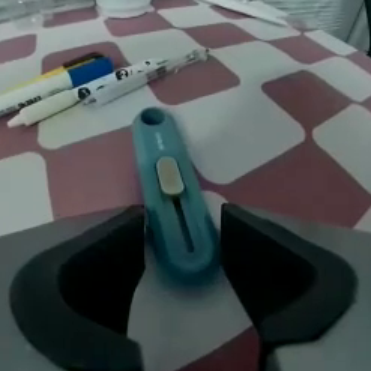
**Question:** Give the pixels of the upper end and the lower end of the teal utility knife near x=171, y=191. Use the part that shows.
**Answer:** x=151, y=107 and x=195, y=282

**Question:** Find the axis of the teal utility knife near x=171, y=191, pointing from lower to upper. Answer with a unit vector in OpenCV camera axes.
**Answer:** (-0.26, -0.88, 0.39)

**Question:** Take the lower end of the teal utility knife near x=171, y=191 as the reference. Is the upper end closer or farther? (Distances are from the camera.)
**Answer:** farther

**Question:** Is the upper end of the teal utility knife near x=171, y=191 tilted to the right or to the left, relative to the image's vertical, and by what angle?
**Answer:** 14 degrees left

